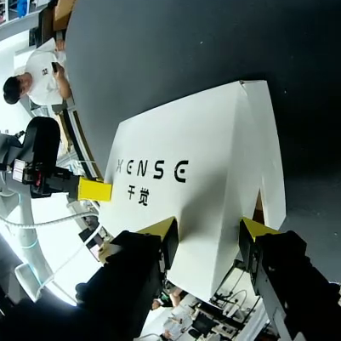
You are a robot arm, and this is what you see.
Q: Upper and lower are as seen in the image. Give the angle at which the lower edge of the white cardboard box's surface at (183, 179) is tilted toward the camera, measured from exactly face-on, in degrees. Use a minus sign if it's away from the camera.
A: 7
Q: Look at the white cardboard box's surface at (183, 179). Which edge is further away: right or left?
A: Left
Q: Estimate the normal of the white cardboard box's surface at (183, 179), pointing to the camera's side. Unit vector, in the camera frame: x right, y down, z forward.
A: [-0.78, -0.12, -0.62]
